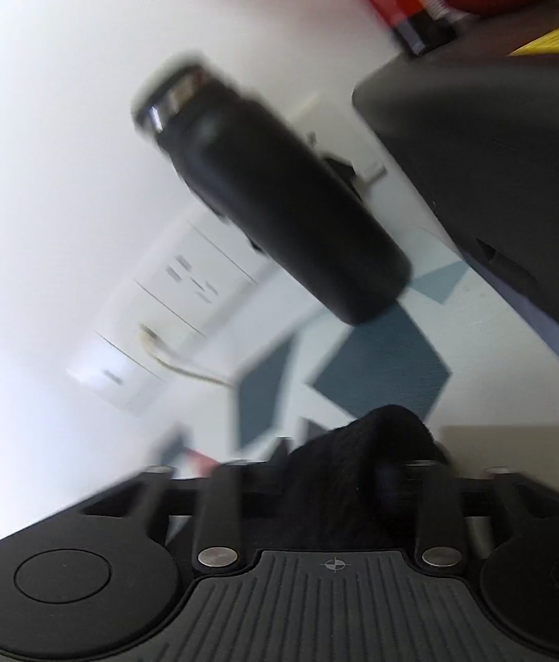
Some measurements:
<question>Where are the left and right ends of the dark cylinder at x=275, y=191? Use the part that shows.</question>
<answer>x=156, y=87 and x=390, y=305</answer>
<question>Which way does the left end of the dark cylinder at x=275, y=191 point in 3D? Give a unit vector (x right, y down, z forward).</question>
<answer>(-0.72, -0.57, -0.39)</answer>
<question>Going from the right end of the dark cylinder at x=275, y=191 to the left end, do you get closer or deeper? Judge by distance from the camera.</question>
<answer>Closer.</answer>
